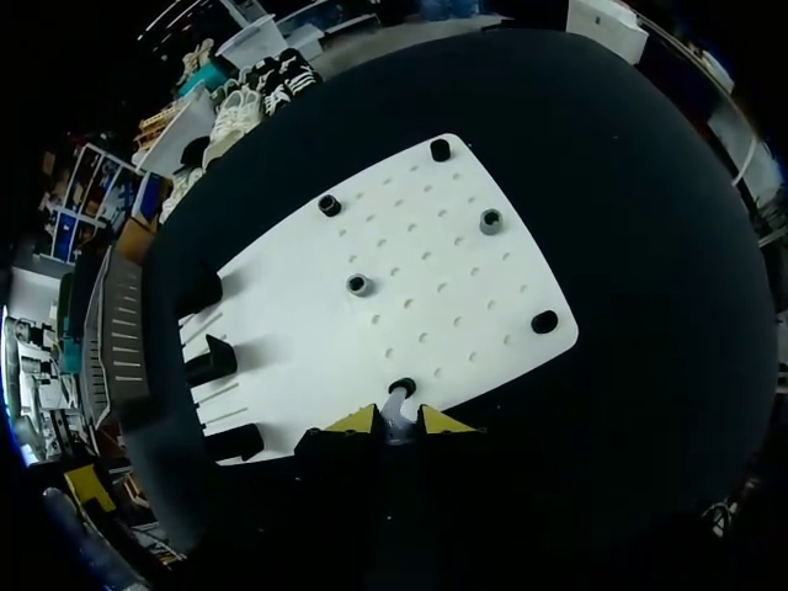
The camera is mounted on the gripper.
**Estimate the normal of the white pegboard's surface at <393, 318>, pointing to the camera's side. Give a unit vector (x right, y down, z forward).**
x=-0.25, y=-0.17, z=-0.95

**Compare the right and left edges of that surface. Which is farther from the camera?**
The left edge

